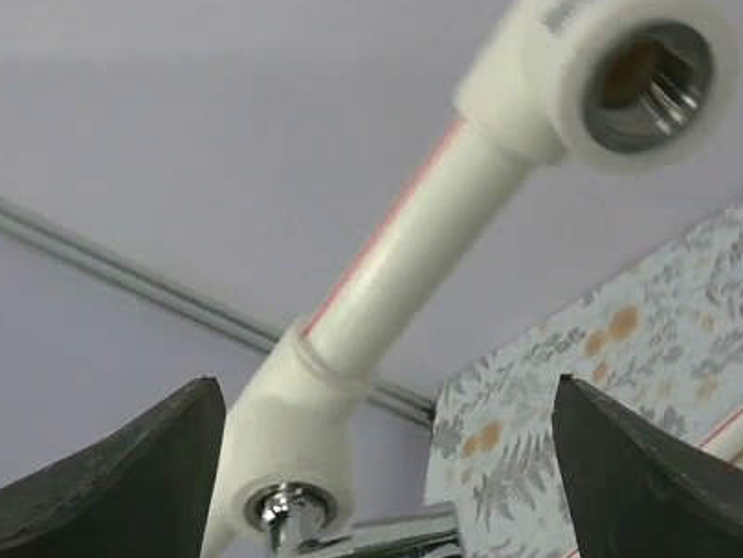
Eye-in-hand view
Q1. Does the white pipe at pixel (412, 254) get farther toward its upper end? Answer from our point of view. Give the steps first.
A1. Ends: upper (498, 136); lower (329, 368)
Axis, lower to upper (right, down, forward): [0.52, -0.73, -0.44]
Result: no

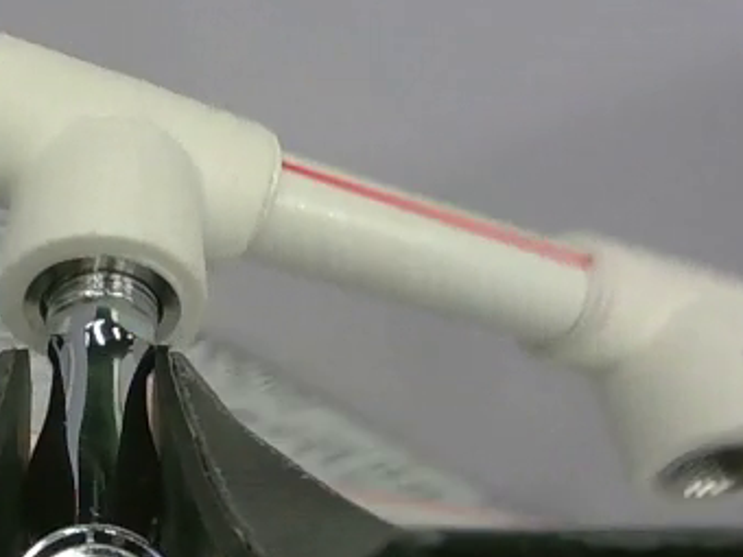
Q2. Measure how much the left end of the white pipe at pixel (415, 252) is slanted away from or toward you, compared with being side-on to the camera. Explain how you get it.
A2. Ends: left (263, 206); right (585, 303)
Axis, right to left (right, down, forward): [-0.81, -0.24, -0.54]
Result: toward by 36 degrees

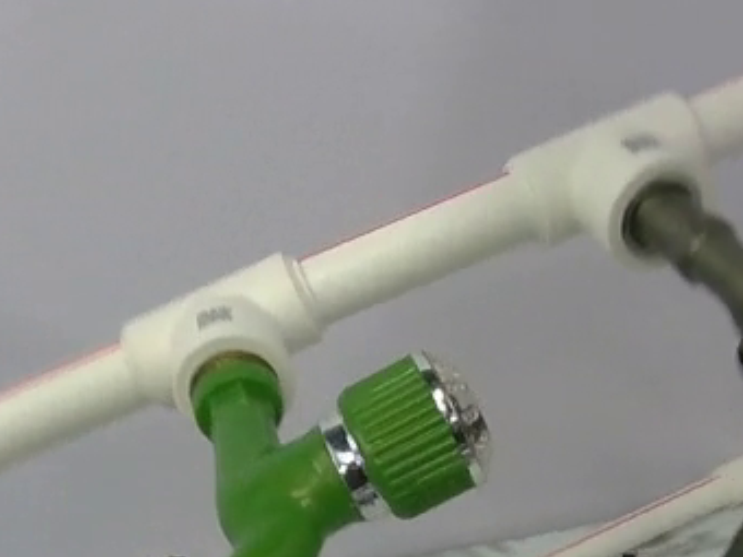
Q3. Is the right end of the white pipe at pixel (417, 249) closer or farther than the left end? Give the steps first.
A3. Ends: right (529, 200); left (307, 297)
Axis, left to right (right, down, forward): [0.91, -0.40, 0.10]
Result: farther

